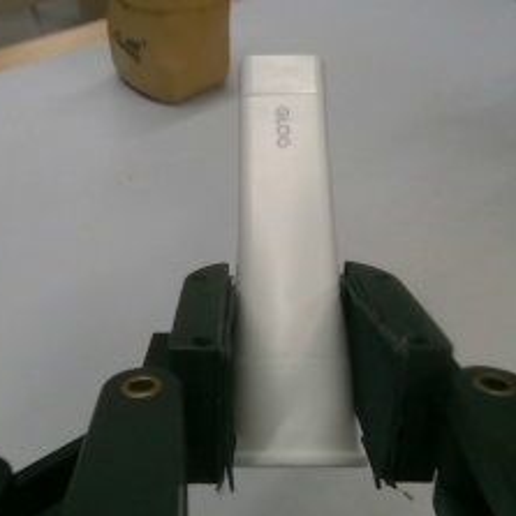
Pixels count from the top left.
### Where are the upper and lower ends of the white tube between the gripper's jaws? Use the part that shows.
(274, 54) and (296, 464)

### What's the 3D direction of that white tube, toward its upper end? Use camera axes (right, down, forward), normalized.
[-0.03, -0.92, 0.38]

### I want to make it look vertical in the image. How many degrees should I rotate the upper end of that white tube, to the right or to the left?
turn it 3 degrees right

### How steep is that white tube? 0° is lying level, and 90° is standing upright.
23 degrees

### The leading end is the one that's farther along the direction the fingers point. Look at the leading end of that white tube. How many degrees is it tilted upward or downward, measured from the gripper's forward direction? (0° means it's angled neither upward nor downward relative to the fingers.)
52 degrees up

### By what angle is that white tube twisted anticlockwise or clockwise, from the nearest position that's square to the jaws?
1 degree anticlockwise

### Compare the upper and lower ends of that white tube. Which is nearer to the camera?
lower

